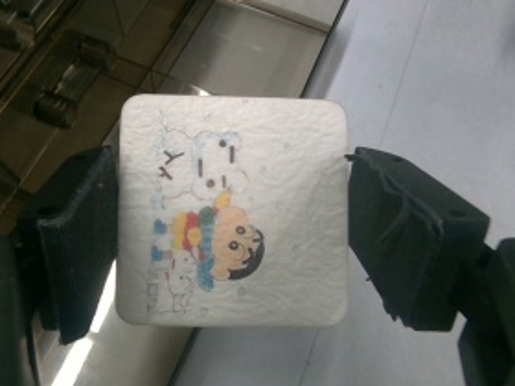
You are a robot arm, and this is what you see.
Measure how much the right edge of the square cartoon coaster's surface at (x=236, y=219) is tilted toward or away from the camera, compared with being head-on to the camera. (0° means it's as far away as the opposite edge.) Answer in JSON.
{"direction": "away", "degrees": 5}
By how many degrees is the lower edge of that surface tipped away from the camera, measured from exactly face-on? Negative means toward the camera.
-7
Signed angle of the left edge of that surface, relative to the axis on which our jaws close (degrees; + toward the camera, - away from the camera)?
1
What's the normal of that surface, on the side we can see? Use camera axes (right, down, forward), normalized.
(0.14, -0.18, -0.97)
